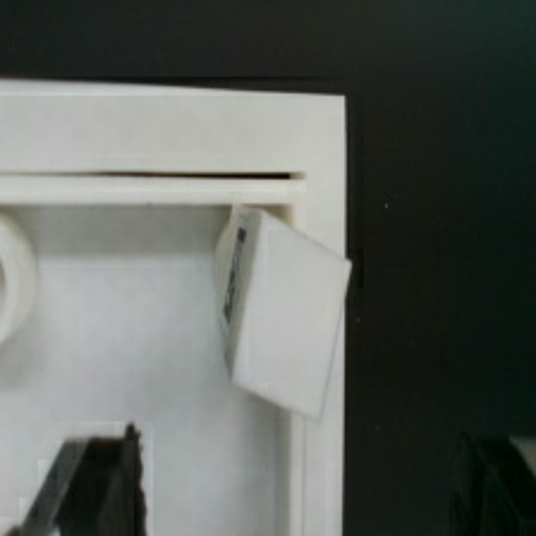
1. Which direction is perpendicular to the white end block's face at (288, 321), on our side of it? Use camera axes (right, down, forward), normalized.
[0.19, 0.08, -0.98]
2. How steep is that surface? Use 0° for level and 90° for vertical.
2°.
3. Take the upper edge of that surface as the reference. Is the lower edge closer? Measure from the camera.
No.
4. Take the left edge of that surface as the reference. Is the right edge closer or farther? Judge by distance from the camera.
Farther.
